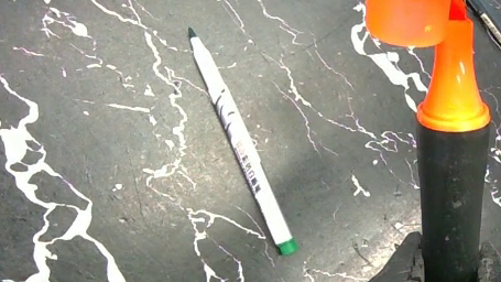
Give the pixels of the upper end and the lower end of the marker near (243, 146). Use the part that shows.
(190, 27) and (290, 254)
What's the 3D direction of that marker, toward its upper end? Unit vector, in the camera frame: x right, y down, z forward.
(-0.36, -0.91, 0.20)
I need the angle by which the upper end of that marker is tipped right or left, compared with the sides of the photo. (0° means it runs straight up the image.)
Left by 24 degrees
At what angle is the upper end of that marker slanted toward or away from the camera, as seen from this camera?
Away by 12 degrees
